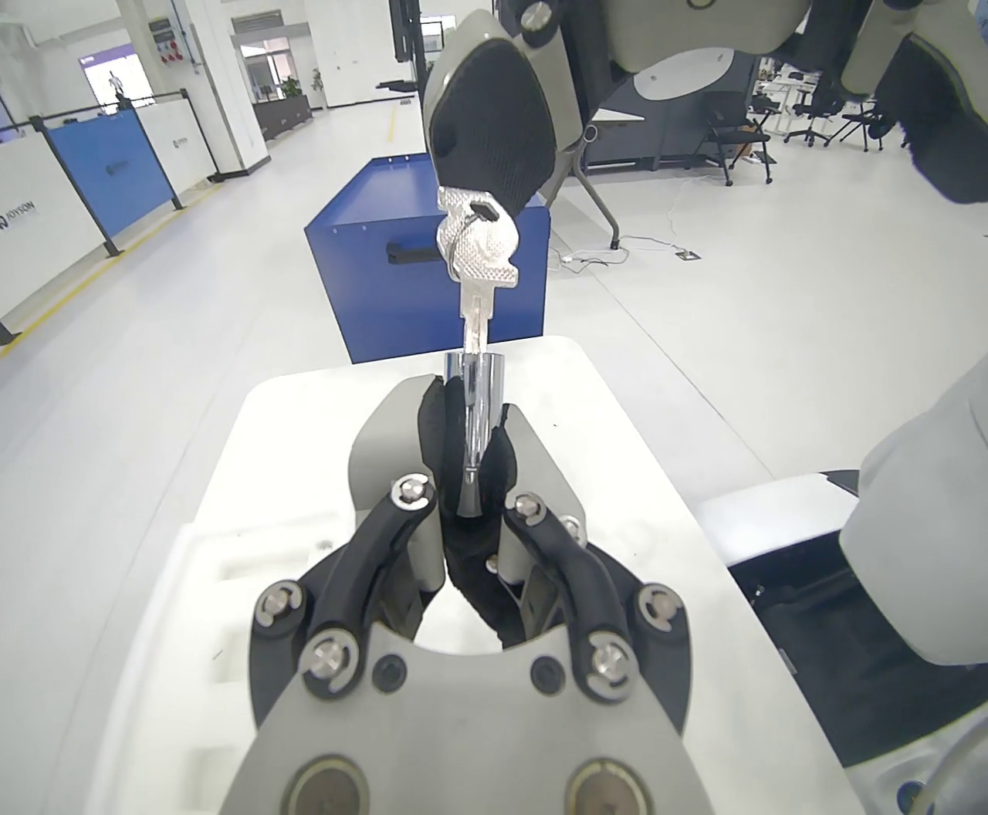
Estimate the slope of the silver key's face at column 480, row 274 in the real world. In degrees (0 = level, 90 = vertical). 55 degrees.
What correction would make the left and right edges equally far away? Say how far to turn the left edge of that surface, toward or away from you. Turn it 6 degrees away from me.
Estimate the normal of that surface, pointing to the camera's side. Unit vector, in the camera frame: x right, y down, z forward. (0.14, 0.12, -0.98)
